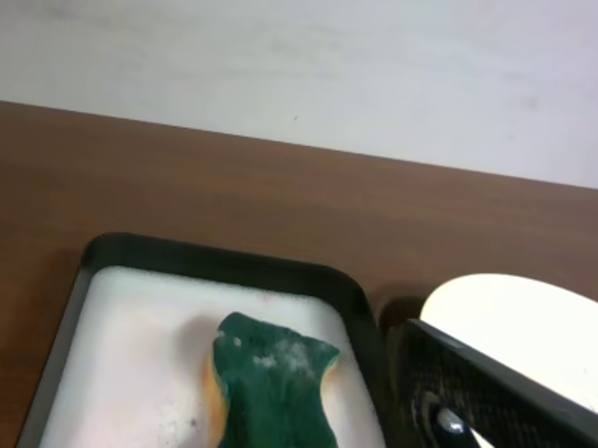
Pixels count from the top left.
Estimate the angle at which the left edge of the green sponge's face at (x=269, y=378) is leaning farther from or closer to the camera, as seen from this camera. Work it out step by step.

Normal (right, down, forward): x=0.30, y=-0.77, z=-0.57
Result: 20° closer to the camera

